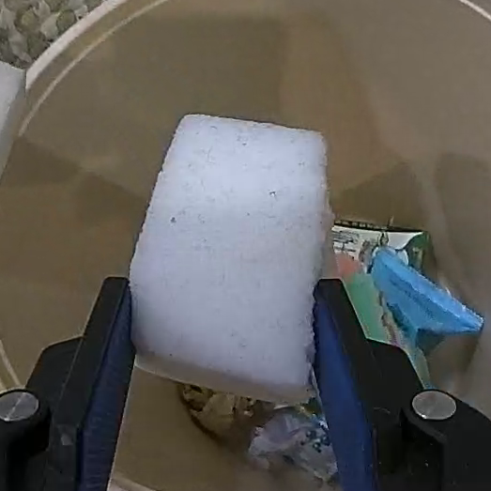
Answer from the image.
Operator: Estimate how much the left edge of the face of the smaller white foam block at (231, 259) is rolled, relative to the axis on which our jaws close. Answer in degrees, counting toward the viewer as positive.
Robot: -6
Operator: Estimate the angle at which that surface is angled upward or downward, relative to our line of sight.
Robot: 22 deg up
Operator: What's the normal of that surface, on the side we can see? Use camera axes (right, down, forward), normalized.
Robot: [-0.05, -0.40, -0.92]
